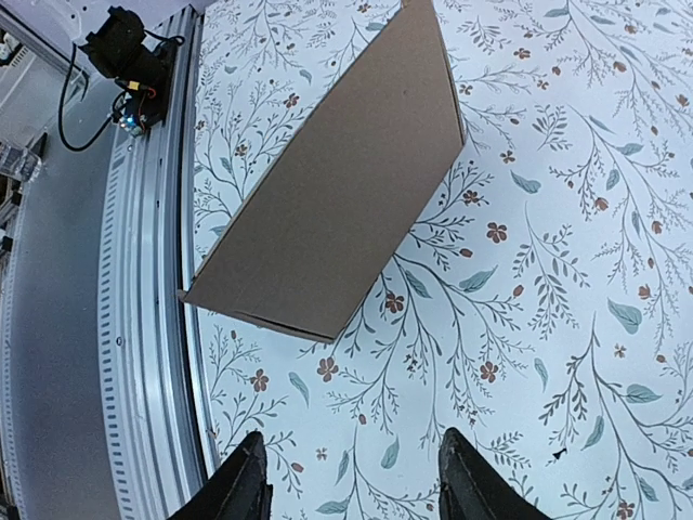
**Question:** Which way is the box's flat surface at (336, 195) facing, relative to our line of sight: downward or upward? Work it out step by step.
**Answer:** Normal (right, down, forward): x=0.73, y=0.49, z=-0.49
Result: Down

